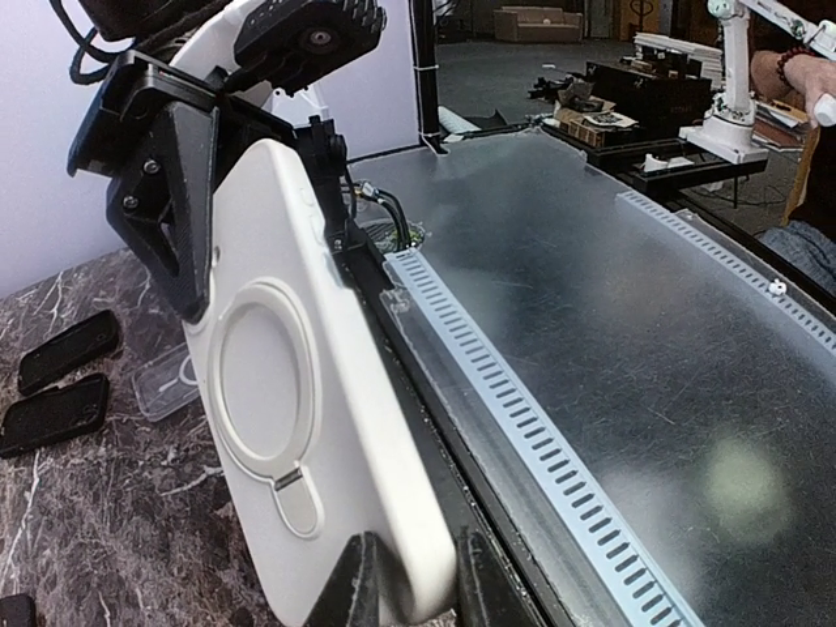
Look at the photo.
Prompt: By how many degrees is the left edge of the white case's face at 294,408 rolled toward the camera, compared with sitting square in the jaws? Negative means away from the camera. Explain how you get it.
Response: Normal (right, down, forward): x=-0.57, y=-0.08, z=-0.82
Line between the fingertips: x=1.00, y=-0.02, z=0.01
Result: -35

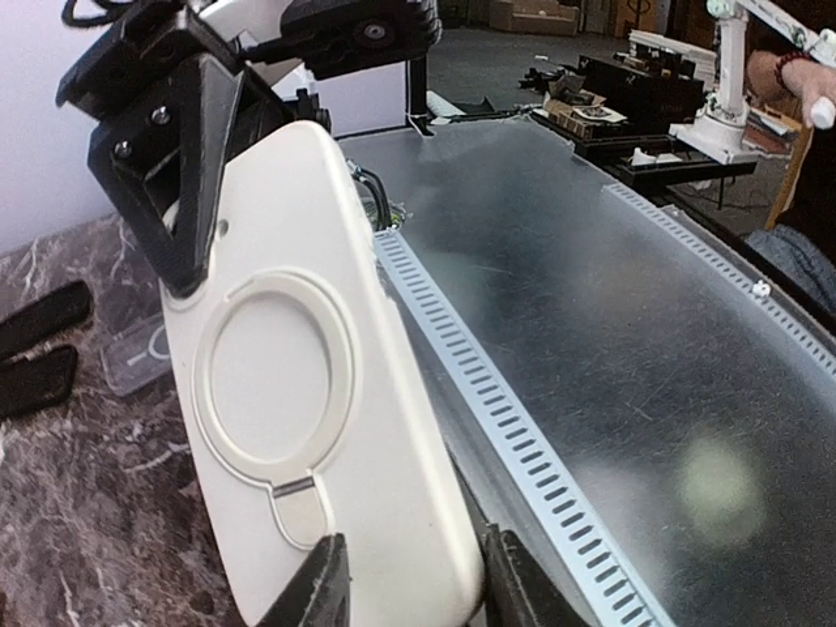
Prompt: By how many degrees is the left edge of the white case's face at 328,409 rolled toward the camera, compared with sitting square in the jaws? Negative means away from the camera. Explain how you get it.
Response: Normal (right, down, forward): x=-0.36, y=-0.20, z=-0.91
Line between the fingertips: x=1.00, y=-0.02, z=0.01
Result: -21

